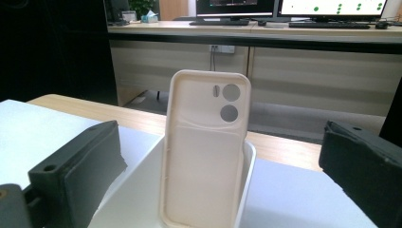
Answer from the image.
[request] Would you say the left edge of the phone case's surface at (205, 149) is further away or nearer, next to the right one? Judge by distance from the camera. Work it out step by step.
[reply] Normal (right, down, forward): (-0.21, 0.01, -0.98)
Result: Further away.
